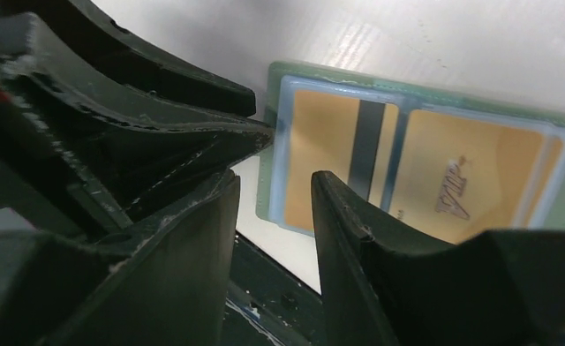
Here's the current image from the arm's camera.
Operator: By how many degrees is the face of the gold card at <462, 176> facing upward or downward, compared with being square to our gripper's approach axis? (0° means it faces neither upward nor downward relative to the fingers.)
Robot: 29° upward
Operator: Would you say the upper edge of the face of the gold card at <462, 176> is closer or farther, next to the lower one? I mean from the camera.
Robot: closer
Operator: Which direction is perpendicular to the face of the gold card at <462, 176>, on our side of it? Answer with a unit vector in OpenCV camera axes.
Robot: x=-0.40, y=0.42, z=-0.81
